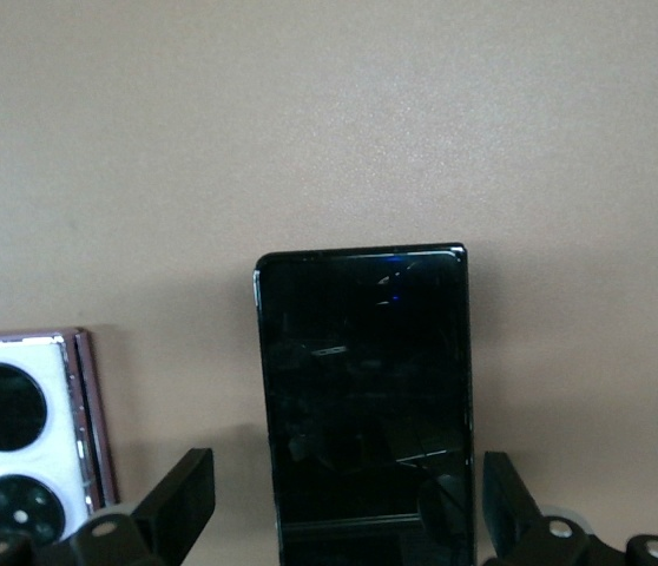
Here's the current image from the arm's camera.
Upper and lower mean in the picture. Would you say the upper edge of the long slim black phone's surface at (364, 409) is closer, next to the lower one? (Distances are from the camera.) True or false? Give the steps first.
Normal (right, down, forward): (-0.13, 0.12, -0.98)
Result: true
